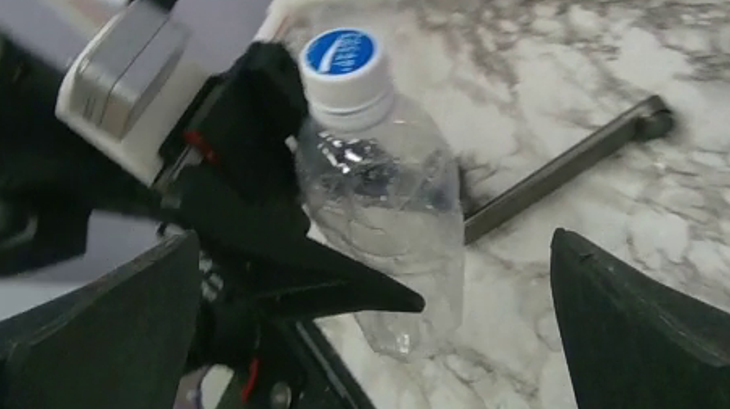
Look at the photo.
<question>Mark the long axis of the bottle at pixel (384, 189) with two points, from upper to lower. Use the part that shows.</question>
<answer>(317, 35) and (452, 346)</answer>
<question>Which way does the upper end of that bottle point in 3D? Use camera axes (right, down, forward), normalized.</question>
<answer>(-0.31, -0.66, -0.68)</answer>
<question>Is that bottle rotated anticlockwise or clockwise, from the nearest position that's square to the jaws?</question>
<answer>anticlockwise</answer>
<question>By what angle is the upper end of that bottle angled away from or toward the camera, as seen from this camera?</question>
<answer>toward the camera by 46 degrees</answer>
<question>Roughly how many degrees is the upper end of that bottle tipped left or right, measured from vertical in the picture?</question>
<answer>left by 24 degrees</answer>
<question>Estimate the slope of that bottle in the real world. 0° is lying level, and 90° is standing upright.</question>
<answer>58 degrees</answer>
